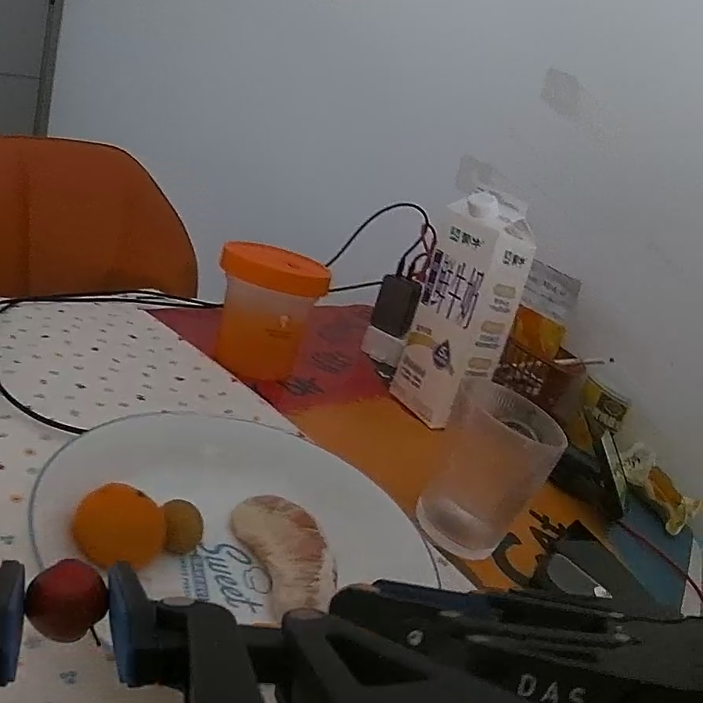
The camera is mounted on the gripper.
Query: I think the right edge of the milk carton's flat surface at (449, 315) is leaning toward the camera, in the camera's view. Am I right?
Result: yep
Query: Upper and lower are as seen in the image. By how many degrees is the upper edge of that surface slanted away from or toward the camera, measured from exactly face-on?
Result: 5 degrees away
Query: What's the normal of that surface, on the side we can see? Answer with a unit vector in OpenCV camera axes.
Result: (-0.72, -0.03, -0.69)
